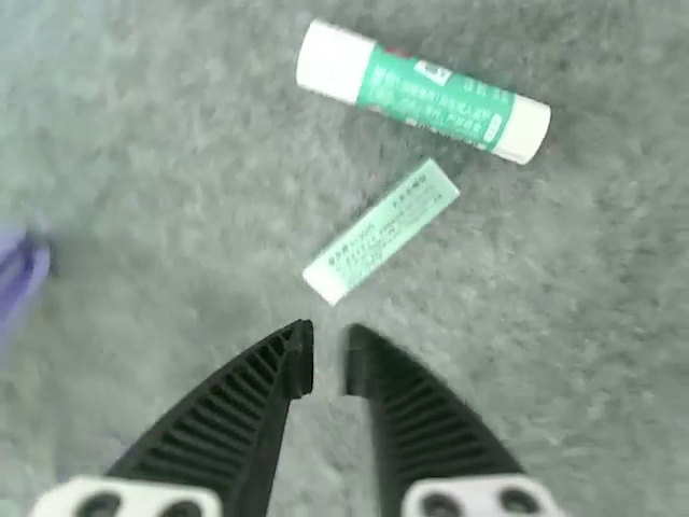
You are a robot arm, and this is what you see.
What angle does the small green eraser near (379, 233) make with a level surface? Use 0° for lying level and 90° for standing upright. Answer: 10°
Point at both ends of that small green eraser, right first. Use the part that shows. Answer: (446, 174) and (315, 291)
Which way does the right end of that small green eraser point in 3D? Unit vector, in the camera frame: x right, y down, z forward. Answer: x=0.74, y=-0.67, z=-0.03
